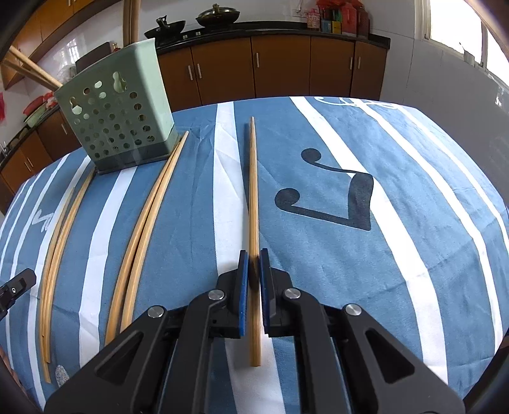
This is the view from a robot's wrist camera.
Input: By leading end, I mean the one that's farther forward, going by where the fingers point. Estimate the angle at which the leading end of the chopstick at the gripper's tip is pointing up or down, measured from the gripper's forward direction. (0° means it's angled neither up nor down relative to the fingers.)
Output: Up by 37 degrees.
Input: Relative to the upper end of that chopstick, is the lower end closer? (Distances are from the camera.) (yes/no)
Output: Yes.
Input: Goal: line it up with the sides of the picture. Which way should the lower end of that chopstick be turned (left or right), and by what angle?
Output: 0 degrees.
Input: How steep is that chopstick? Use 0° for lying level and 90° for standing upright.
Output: 1 degree.
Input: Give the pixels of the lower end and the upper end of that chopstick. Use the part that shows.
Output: (254, 366) and (253, 117)
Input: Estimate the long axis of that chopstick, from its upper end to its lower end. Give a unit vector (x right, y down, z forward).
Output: (0.01, 0.79, -0.62)
